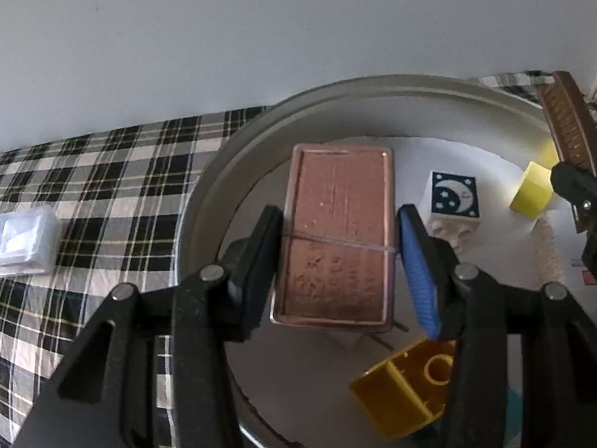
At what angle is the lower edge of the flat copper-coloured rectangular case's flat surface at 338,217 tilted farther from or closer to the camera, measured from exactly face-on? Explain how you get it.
Normal (right, down, forward): x=-0.16, y=-0.35, z=-0.92
Result: 21 degrees closer to the camera

